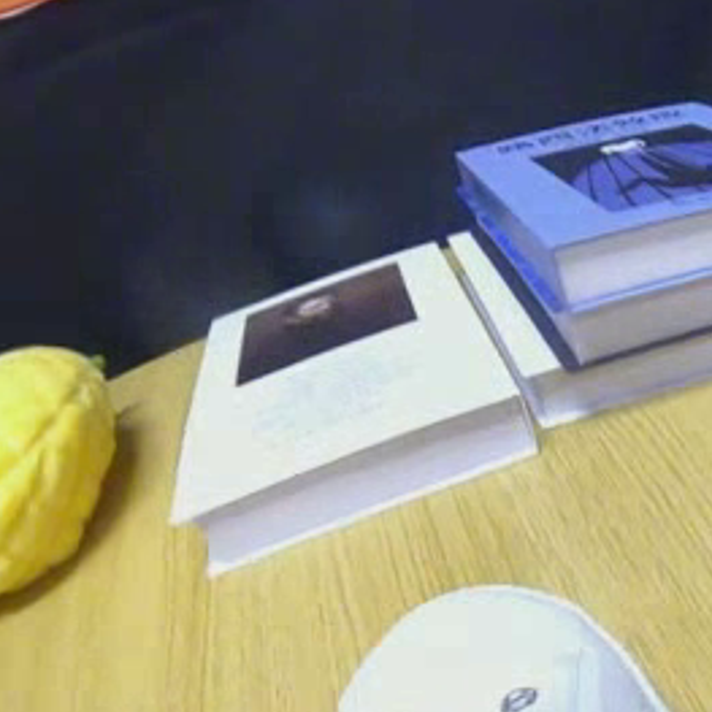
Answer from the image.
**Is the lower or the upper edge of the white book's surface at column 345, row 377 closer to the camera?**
lower

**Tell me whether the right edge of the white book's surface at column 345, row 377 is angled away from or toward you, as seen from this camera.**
toward

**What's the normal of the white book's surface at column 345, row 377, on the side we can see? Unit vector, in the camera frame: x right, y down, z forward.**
[-0.36, -0.85, -0.38]

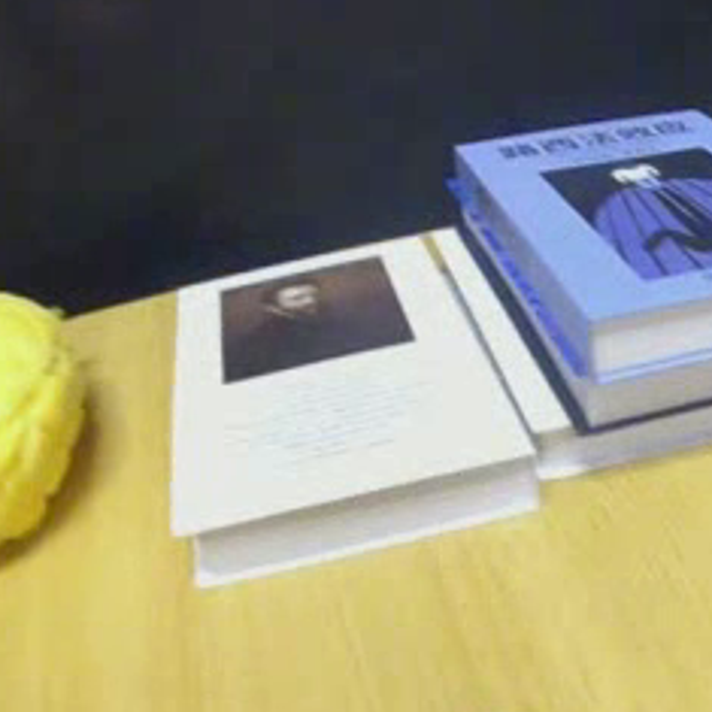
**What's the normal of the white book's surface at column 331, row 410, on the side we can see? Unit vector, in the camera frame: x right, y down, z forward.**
[-0.20, -0.84, -0.50]

